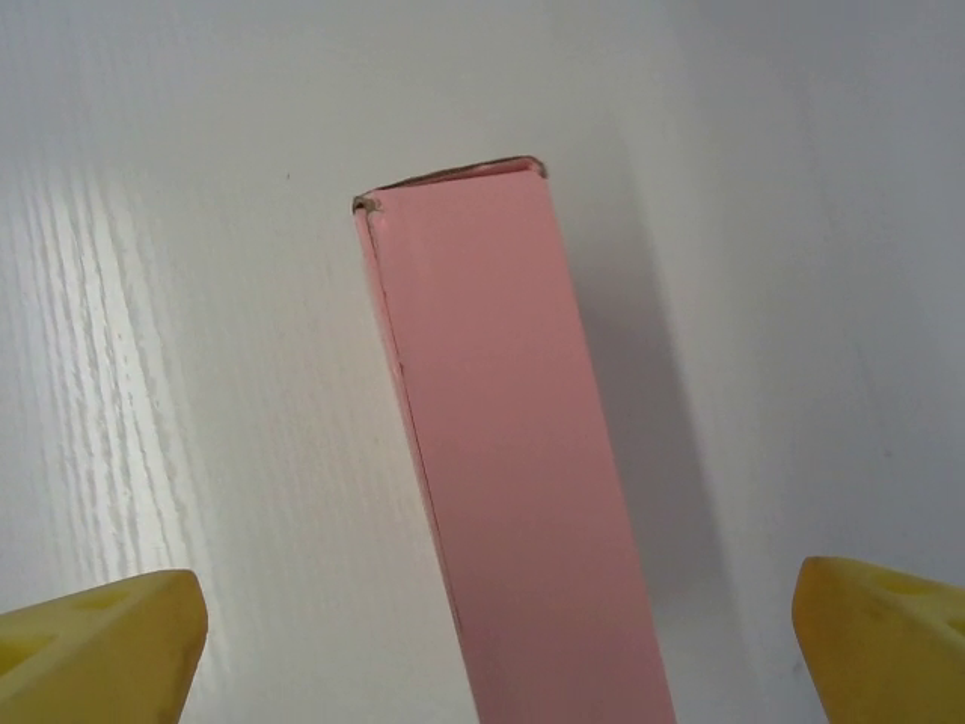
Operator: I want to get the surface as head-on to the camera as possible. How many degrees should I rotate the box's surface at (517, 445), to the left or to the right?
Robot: Turn it 10 degrees left
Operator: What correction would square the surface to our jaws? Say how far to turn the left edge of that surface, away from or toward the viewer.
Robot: Turn it 7 degrees away from the viewer
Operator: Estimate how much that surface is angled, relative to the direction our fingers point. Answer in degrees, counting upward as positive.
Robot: 29
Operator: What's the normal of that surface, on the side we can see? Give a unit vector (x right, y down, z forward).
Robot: x=0.11, y=-0.05, z=-0.99
